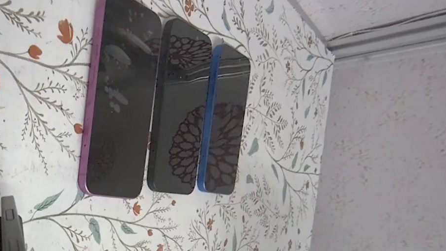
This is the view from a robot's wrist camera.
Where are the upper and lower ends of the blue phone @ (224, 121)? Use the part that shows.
(235, 42) and (214, 193)
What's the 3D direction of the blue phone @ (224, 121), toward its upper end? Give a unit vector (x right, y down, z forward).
[0.09, -0.98, 0.19]
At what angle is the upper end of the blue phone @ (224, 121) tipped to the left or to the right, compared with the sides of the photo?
Right by 8 deg.
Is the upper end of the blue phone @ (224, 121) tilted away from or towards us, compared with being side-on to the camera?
Away.
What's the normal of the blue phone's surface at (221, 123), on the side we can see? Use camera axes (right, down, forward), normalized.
[0.90, -0.01, -0.44]
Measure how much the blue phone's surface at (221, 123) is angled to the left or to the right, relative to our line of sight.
Right by 64 deg.
